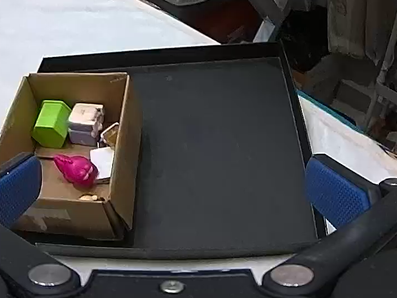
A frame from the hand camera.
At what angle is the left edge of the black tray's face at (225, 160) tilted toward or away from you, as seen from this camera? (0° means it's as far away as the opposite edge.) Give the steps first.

Normal (right, down, forward): x=-0.04, y=-0.60, z=-0.80
Result: 0°

